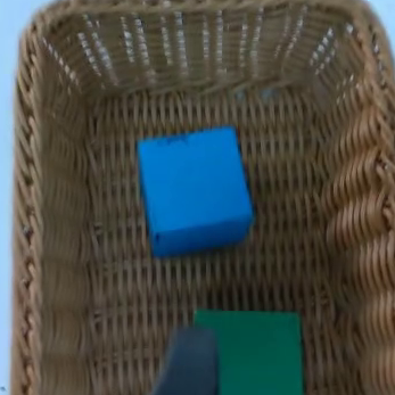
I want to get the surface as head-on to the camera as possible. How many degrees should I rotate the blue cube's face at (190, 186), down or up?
turn it down by 19°
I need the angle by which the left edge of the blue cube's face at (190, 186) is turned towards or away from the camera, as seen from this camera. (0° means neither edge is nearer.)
towards the camera by 4°
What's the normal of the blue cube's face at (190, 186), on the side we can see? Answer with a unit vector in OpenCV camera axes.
[0.07, -0.30, -0.95]
